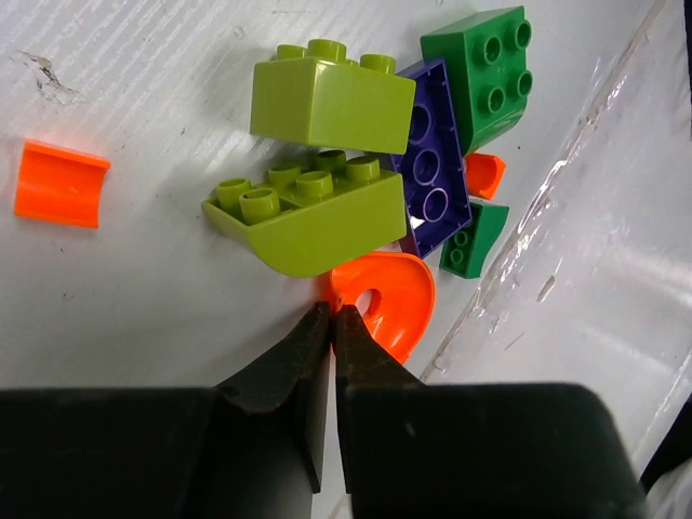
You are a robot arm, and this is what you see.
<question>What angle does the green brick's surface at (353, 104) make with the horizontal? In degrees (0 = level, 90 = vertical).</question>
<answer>1°</answer>
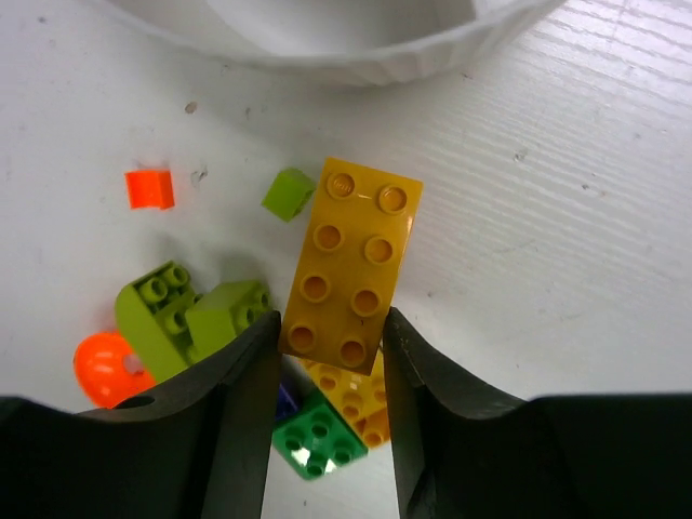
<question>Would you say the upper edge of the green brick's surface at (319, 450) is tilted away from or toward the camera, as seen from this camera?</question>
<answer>toward</answer>
